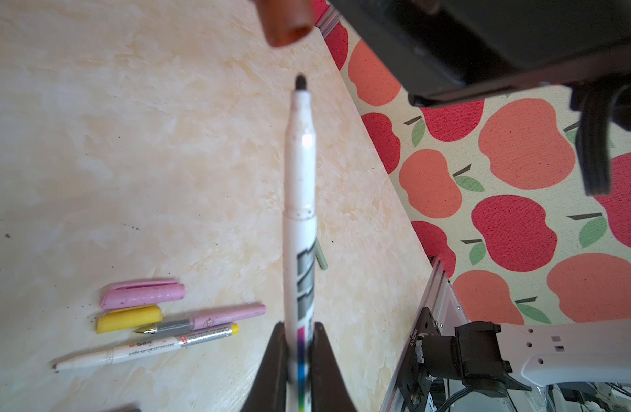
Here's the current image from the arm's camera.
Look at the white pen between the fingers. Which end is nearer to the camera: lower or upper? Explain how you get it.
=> Ends: upper 300,74; lower 298,411
Axis, lower to upper (right, down, forward): (0.03, -0.94, -0.33)
Result: Upper
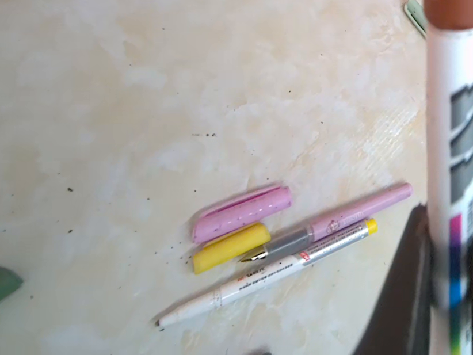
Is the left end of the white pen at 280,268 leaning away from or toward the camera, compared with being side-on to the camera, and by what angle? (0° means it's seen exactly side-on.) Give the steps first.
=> Ends: left 156,326; right 376,223
Axis, right to left (right, down, forward): (-0.97, 0.22, -0.07)
Result: 7° toward
